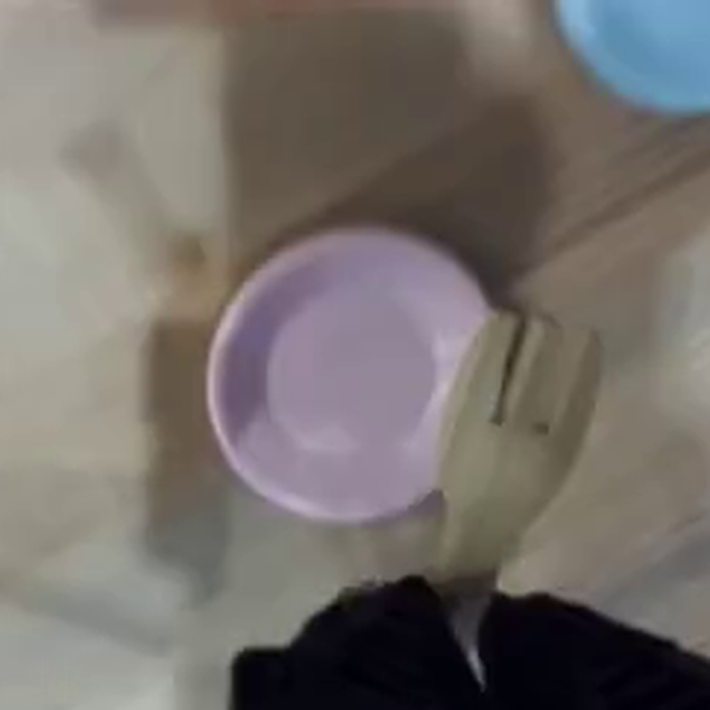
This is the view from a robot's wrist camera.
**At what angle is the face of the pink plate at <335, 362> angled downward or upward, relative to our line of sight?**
12 degrees down.

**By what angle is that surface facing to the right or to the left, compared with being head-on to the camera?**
21 degrees right.

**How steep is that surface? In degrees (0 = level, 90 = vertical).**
8 degrees.

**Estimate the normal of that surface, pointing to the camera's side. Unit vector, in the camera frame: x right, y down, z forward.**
x=0.37, y=0.19, z=-0.91

